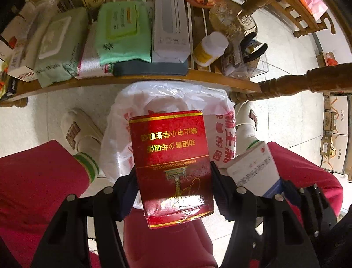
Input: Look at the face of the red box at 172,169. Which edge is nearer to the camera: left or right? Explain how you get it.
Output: Normal (right, down, forward): (0.20, -0.08, -0.98)
Result: The left edge.
